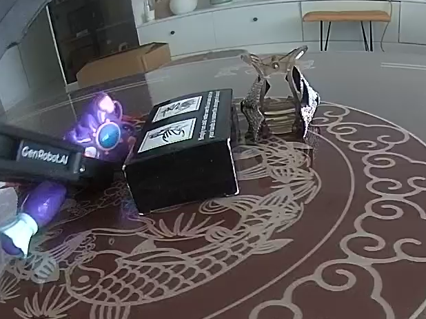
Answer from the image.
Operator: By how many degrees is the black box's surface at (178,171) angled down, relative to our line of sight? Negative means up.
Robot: 25
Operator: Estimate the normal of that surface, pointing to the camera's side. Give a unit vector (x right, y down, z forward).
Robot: x=-0.05, y=0.40, z=-0.92
